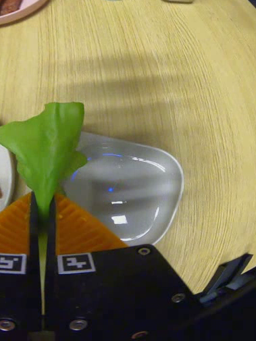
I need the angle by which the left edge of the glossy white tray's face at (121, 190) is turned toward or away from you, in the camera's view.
Toward me by 5°
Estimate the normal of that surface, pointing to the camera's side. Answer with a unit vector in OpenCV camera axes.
(0.12, -0.03, -0.99)
